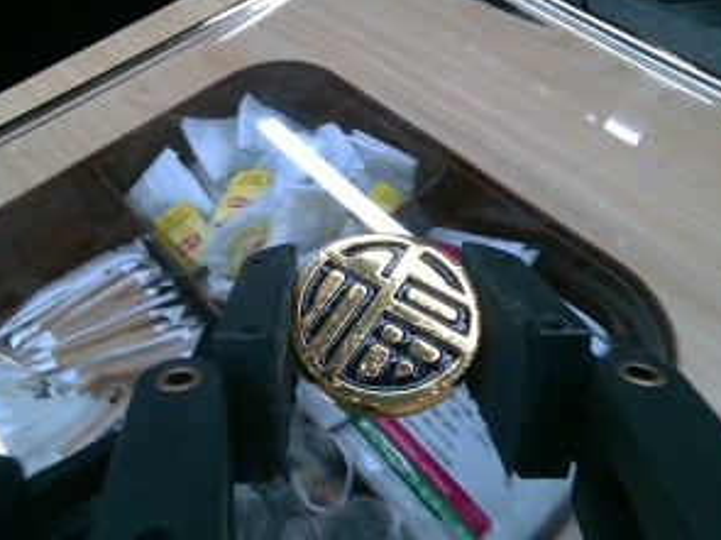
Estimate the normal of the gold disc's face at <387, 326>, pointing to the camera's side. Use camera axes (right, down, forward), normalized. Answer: [-0.04, -0.46, -0.89]
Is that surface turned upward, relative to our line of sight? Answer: yes
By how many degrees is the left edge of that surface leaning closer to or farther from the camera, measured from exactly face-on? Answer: 0°
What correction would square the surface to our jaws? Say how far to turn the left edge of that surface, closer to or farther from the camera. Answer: turn it closer to the camera by 5°
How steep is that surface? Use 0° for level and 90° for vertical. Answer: 5°
